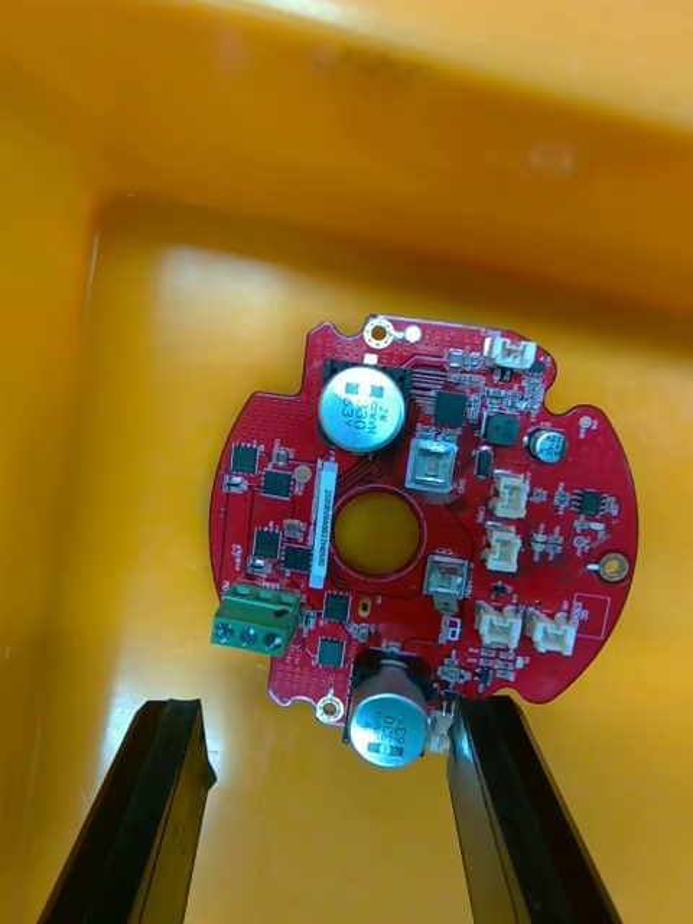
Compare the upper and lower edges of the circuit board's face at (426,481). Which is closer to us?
upper
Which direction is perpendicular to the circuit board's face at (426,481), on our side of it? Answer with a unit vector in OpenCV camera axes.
[-0.08, 0.15, -0.99]
